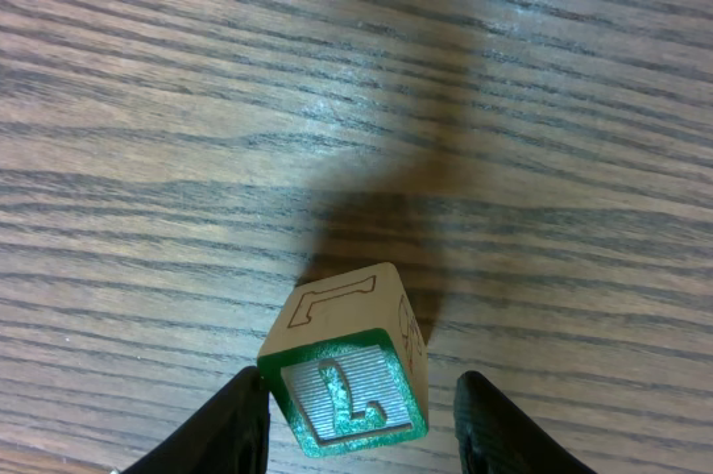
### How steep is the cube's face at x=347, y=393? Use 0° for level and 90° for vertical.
4 degrees

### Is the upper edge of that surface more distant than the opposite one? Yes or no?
No

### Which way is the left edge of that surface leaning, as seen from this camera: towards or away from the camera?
Away from the camera

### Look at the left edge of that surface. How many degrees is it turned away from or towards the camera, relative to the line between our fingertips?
Away from the camera by 4 degrees

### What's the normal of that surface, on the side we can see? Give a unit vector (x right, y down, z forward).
[-0.11, 0.30, -0.95]

